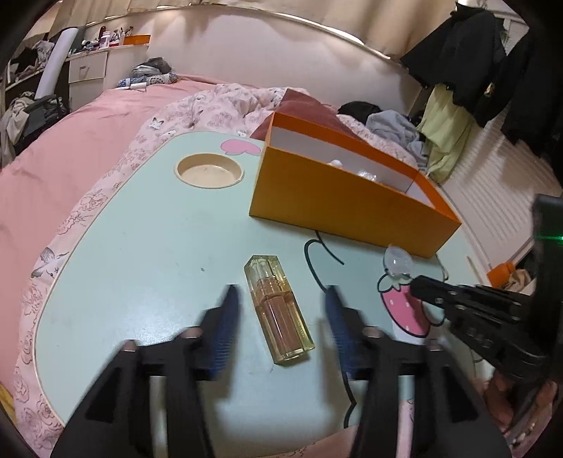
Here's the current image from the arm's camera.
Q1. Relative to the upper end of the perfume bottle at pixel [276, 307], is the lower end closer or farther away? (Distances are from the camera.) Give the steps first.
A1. Ends: lower [297, 359]; upper [256, 254]
Axis, upper to lower (right, down, forward): (0.35, 0.74, -0.58)
Result: Closer

